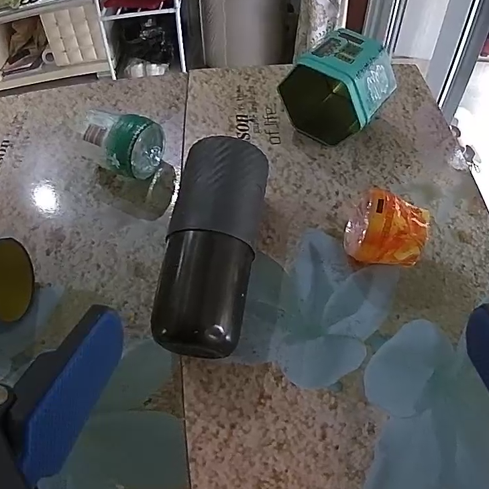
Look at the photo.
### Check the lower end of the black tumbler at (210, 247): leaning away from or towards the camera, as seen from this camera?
towards the camera

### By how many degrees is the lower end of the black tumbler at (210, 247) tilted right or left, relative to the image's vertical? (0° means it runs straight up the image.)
11 deg left

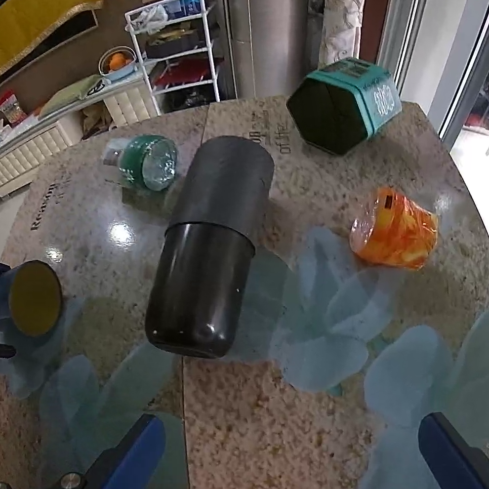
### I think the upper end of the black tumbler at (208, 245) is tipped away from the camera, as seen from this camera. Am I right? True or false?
true

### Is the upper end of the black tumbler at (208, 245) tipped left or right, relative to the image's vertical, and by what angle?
14 deg right

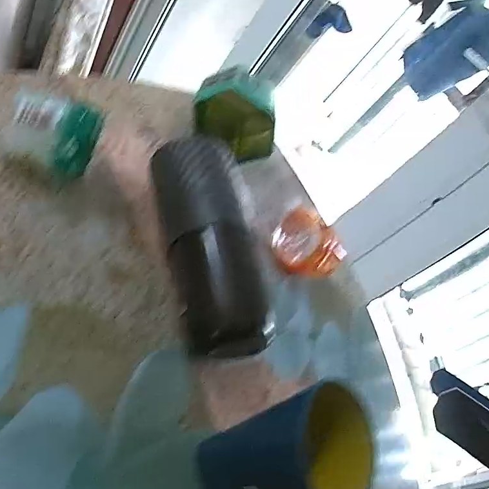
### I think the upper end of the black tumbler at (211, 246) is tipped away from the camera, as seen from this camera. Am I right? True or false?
true

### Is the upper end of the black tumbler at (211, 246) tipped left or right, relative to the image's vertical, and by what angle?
11 deg left

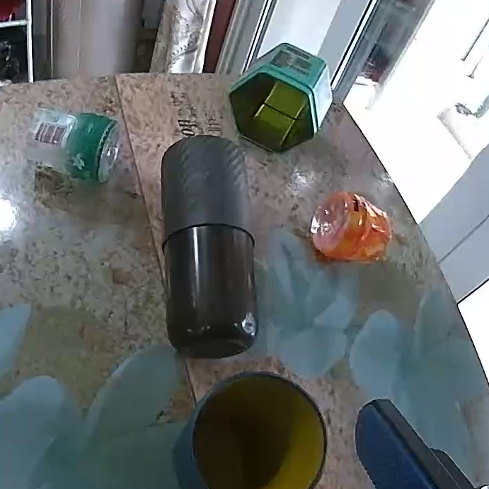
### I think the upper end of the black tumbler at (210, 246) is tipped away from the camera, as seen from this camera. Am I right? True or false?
true

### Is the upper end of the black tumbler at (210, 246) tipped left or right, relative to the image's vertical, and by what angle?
5 deg left

